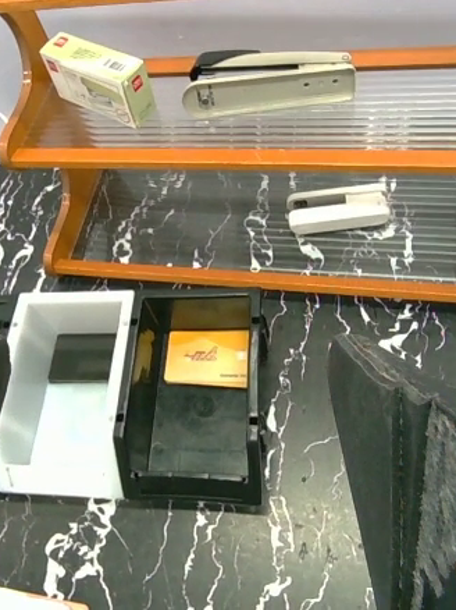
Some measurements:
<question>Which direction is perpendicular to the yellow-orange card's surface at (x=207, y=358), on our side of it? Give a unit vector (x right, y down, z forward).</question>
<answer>x=-0.15, y=-0.44, z=-0.88</answer>
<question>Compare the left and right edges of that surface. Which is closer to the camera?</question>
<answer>Right</answer>
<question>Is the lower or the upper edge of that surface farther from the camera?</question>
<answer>Upper</answer>
